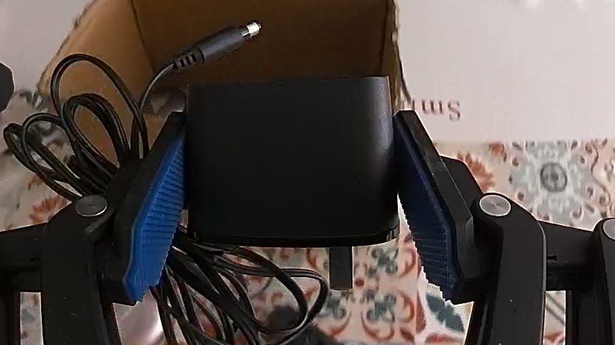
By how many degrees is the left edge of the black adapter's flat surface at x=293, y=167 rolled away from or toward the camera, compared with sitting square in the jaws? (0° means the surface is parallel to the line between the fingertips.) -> 3 deg away from the camera.
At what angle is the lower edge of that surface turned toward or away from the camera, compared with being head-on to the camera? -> 1 deg away from the camera.
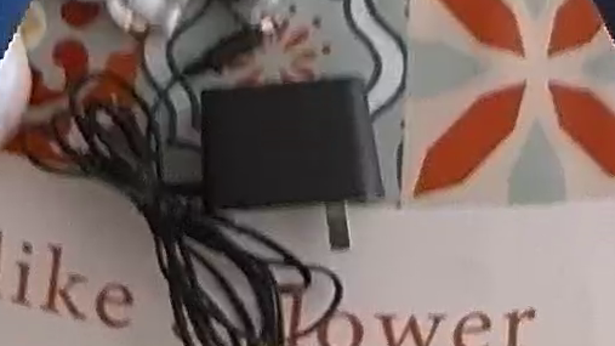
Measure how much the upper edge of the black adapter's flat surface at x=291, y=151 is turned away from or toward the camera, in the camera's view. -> 7 deg away from the camera.
